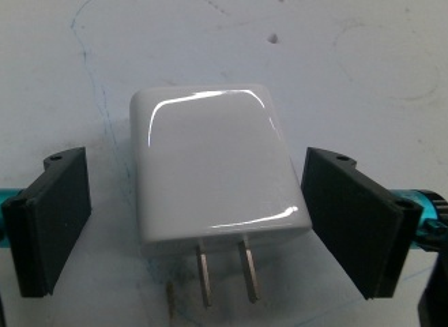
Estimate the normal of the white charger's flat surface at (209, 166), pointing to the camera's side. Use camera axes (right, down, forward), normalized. (0.20, -0.45, -0.87)
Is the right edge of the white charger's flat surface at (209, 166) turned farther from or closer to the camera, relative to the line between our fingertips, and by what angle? 2 deg farther
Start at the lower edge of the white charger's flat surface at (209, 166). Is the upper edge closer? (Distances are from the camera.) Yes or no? No
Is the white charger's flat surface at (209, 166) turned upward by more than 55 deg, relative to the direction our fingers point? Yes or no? No
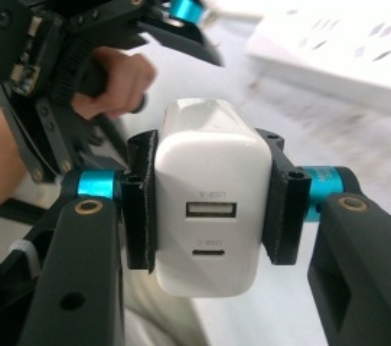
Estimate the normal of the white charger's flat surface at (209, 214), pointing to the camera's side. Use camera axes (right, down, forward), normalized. (0.04, 0.34, -0.94)
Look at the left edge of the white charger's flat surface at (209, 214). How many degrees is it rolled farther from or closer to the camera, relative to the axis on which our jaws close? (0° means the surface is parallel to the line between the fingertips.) 1 deg farther
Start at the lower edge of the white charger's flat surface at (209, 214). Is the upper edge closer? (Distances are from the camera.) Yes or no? Yes
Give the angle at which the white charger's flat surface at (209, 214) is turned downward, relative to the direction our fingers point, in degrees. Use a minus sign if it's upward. 2
